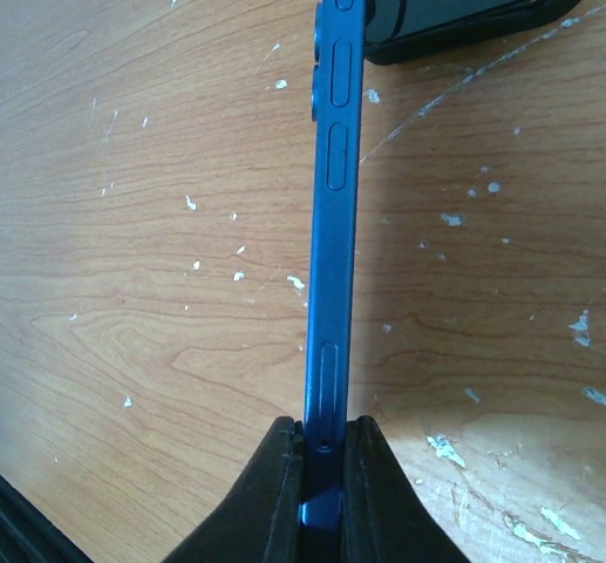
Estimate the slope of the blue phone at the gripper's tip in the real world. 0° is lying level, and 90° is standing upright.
3°.

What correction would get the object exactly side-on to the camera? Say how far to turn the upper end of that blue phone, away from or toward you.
Turn it away from me by 1°.

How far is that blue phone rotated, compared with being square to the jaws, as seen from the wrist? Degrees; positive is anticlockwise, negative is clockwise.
-4

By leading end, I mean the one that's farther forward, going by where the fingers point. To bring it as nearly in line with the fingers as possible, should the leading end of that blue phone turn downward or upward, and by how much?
Turn it downward by 63°.

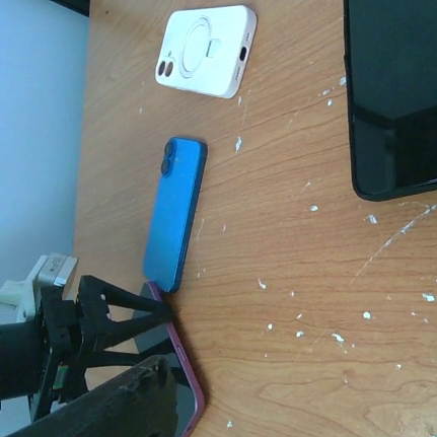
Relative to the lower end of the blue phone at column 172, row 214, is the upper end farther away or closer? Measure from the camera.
Closer.

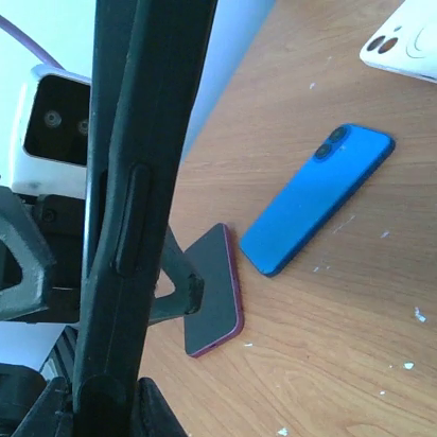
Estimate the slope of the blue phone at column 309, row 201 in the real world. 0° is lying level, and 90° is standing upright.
0°.

